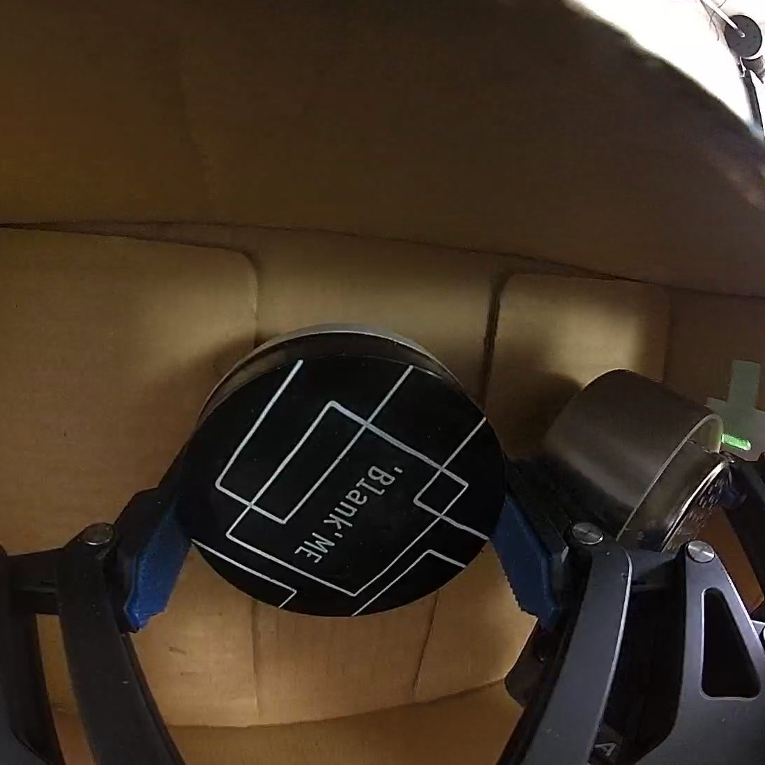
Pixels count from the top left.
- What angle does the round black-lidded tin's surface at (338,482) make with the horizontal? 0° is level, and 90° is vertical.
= 15 degrees.
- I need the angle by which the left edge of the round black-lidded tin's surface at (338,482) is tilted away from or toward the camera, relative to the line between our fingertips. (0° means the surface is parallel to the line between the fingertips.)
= 1 degree away.
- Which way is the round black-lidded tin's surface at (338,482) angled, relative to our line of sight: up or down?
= Down.
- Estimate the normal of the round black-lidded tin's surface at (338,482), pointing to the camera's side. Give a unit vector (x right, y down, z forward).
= (0.10, 0.36, -0.93)
